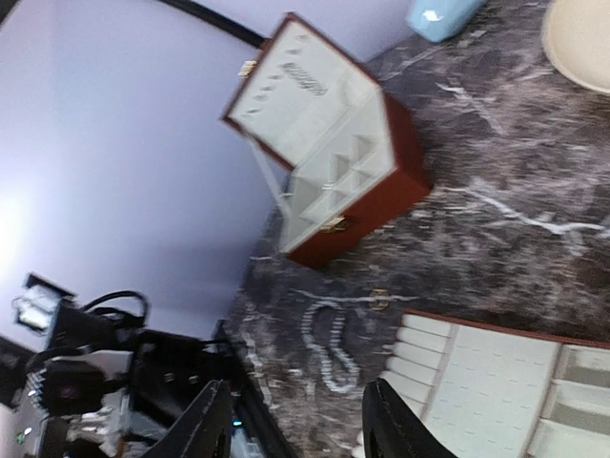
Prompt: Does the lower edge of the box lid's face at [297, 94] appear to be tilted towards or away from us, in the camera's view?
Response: away from us

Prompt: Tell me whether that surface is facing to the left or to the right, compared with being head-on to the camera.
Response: to the left

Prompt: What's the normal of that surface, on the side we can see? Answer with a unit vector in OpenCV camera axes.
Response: [-0.30, 0.67, -0.68]

